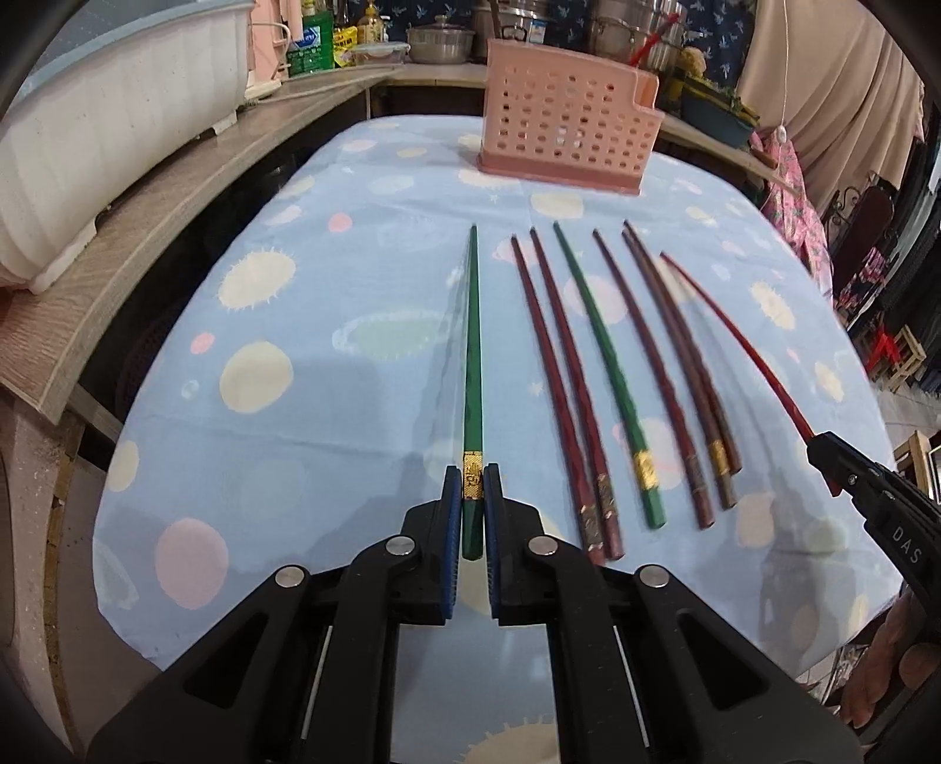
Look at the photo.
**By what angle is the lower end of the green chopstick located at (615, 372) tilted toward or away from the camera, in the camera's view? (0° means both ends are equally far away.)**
36 deg toward

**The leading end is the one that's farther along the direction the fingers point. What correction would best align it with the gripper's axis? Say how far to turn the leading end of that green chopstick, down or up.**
Turn it 41 deg down

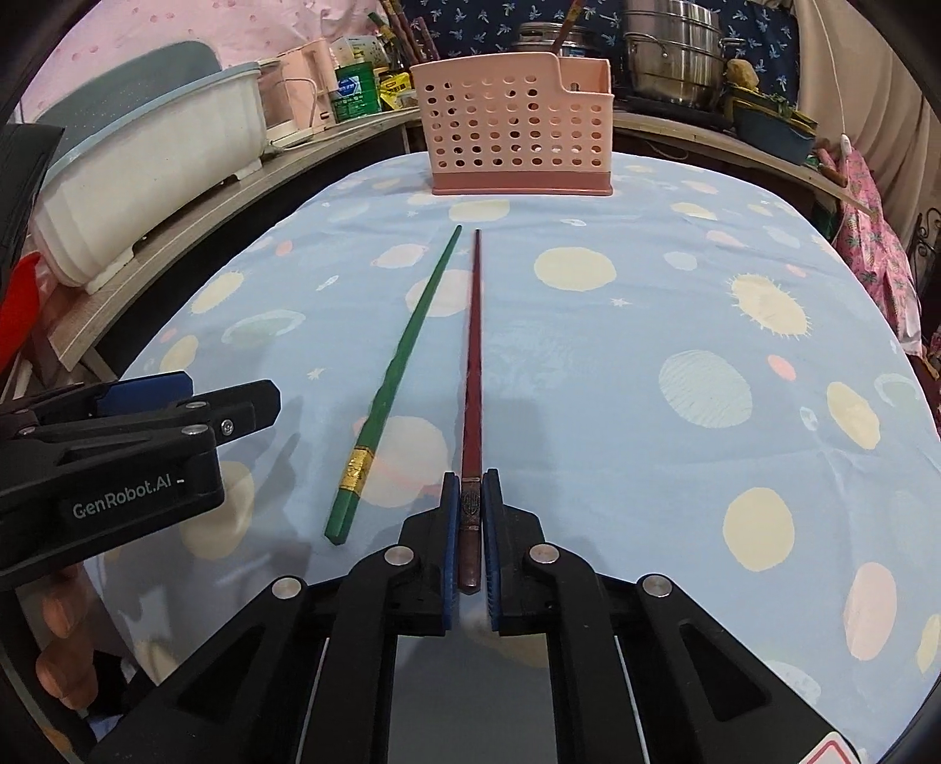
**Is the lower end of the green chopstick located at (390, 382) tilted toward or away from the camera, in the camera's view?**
Toward

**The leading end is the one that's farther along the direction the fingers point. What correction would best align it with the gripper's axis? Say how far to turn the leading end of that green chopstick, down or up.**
Turn it 36 deg down

